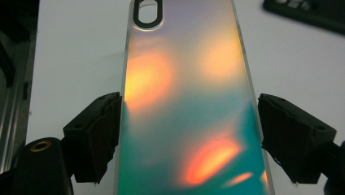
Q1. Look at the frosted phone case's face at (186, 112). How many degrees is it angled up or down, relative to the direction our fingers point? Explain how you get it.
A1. Normal (right, down, forward): x=0.00, y=-0.31, z=-0.95
Fingers: x=0.00, y=-0.30, z=0.95
Result: Up by 36 degrees

